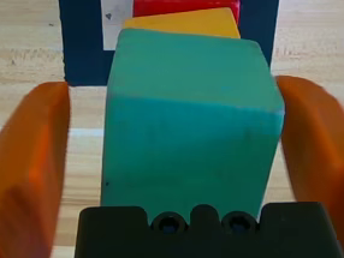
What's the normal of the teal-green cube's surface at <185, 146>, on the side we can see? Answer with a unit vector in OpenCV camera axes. [-0.03, 0.52, -0.86]
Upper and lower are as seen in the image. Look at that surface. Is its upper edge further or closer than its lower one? Closer
